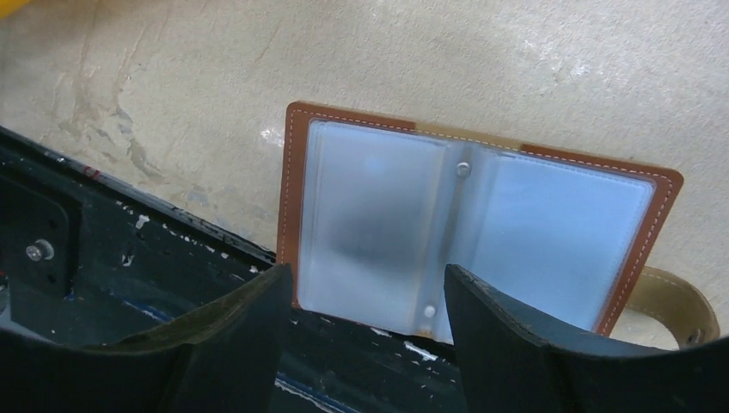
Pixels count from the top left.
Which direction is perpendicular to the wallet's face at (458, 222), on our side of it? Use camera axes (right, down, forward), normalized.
(-0.26, 0.30, -0.92)

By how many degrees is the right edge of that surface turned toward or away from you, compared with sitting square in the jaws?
14° toward

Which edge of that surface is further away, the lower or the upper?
lower

